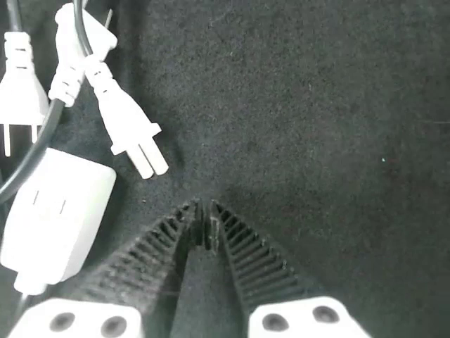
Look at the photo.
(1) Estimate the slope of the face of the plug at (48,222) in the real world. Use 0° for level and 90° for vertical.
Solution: 3 deg
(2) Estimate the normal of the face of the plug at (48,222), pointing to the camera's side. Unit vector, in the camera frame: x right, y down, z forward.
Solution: x=0.00, y=-0.02, z=-1.00
